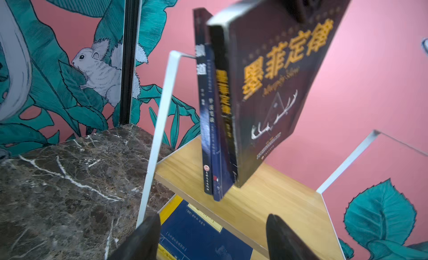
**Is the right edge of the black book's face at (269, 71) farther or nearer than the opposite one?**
farther

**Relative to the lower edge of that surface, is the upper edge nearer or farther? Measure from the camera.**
nearer

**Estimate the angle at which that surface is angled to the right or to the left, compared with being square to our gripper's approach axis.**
right by 38 degrees

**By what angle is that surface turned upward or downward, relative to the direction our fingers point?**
down by 16 degrees

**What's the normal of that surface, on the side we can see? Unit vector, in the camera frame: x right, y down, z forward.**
(0.60, 0.52, -0.61)

